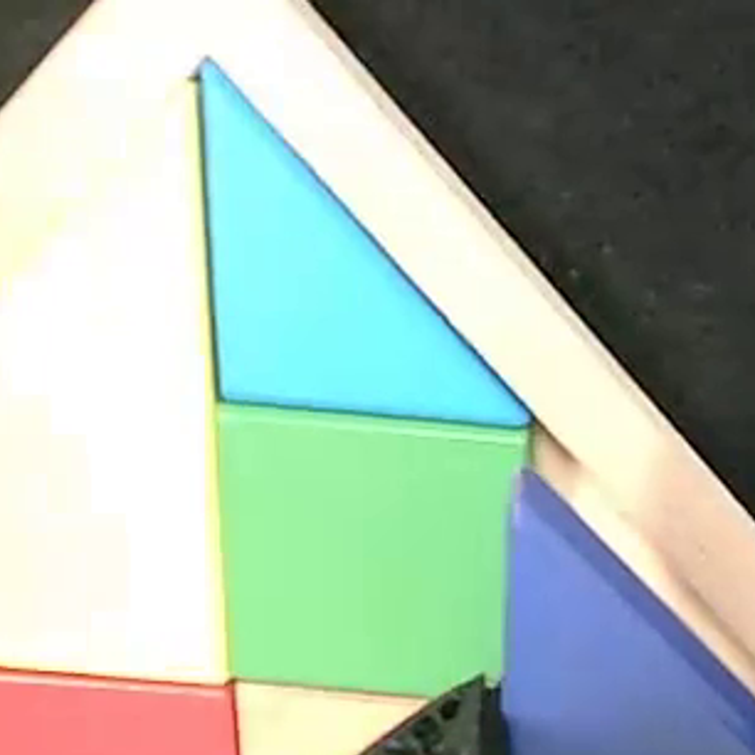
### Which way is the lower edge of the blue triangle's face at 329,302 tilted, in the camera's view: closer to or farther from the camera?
farther from the camera

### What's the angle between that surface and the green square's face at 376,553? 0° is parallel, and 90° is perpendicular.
1 degree

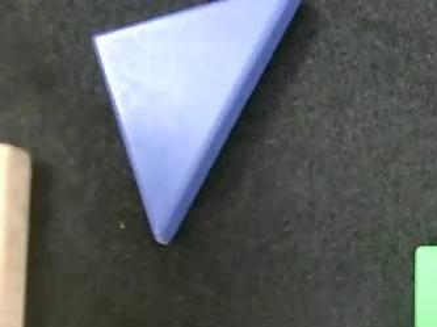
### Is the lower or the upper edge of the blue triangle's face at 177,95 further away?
the upper edge

